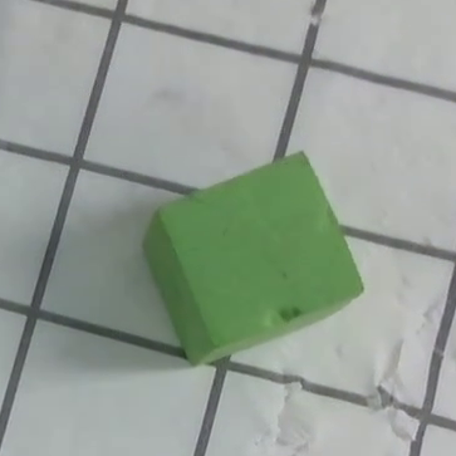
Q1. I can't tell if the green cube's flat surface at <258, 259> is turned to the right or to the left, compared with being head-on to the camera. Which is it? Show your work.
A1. Normal (right, down, forward): (0.18, -0.24, -0.95)
Result: Right.

